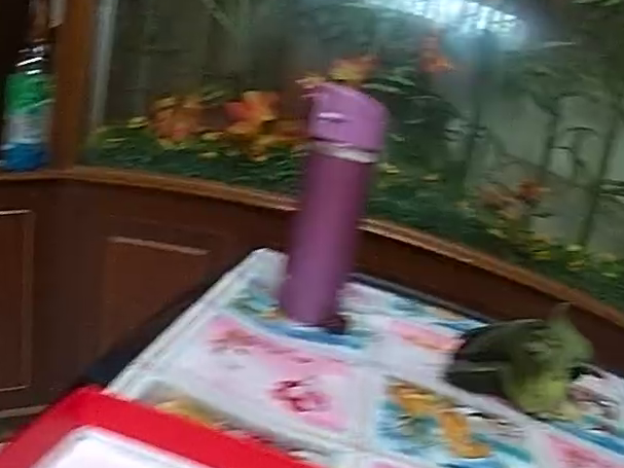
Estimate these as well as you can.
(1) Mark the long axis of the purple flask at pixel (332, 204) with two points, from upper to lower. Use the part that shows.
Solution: (357, 85) and (304, 326)
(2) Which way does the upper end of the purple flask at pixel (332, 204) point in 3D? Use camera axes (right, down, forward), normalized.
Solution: [0.21, -0.96, -0.20]
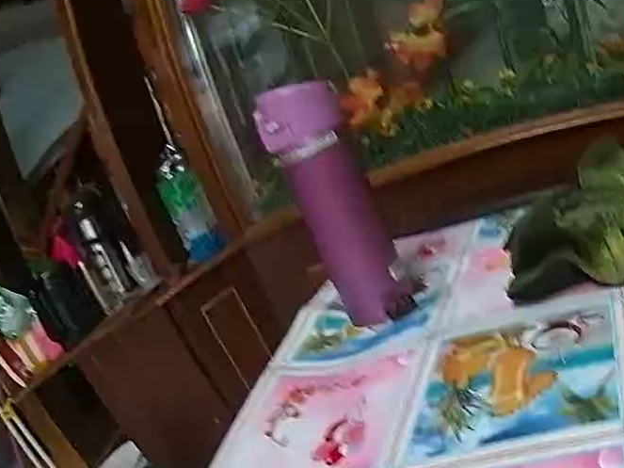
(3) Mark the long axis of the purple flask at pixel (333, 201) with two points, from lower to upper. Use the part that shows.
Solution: (387, 323) and (286, 80)
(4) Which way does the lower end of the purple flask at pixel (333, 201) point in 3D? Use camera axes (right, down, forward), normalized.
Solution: [0.44, 0.88, 0.19]
